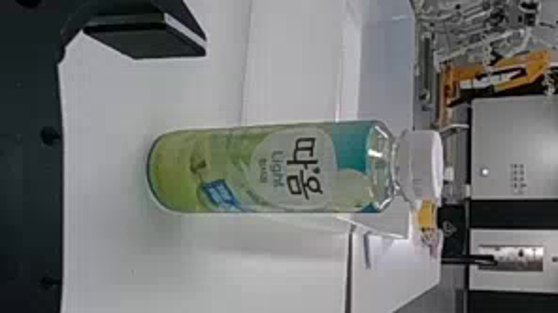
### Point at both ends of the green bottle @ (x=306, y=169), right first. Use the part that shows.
(x=442, y=162) and (x=148, y=178)

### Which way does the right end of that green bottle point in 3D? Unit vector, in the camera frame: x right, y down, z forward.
(0.89, -0.07, -0.45)

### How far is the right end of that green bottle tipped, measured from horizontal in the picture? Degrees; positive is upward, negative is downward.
3

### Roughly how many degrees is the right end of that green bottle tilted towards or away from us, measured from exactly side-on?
Towards by 26 degrees.

